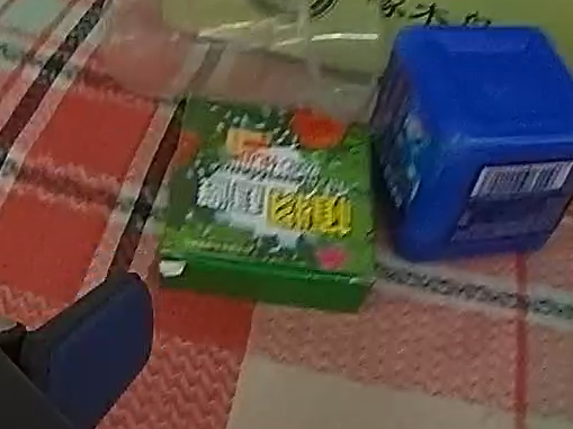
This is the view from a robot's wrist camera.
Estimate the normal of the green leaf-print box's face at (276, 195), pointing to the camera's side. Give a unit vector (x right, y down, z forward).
x=0.16, y=-0.61, z=-0.78
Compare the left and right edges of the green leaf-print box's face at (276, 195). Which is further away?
Right.
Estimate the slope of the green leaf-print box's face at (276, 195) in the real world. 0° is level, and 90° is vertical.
2°.
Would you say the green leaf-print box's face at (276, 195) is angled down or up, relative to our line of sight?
Up.
